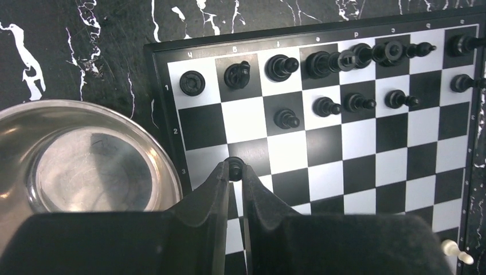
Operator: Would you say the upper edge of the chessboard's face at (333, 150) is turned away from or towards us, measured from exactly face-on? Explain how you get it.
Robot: Normal (right, down, forward): x=0.18, y=0.21, z=-0.96
Result: Towards.
